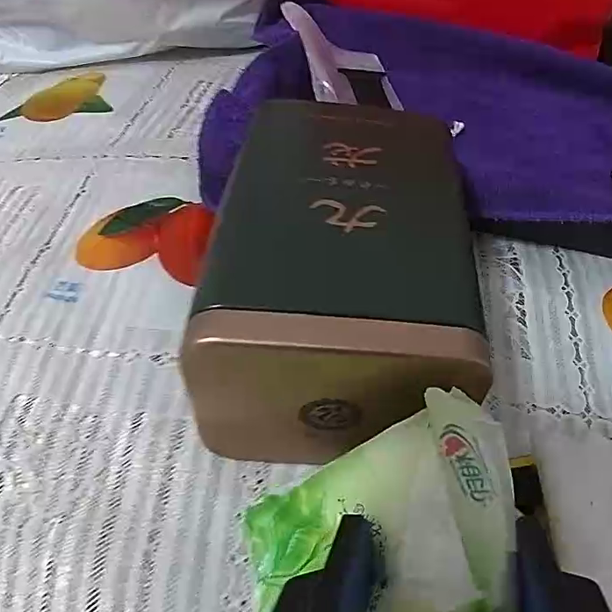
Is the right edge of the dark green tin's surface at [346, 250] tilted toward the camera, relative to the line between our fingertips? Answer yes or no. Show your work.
Normal (right, down, forward): [0.03, -0.65, -0.76]
Line between the fingertips: [0.97, -0.01, -0.23]
Result: no
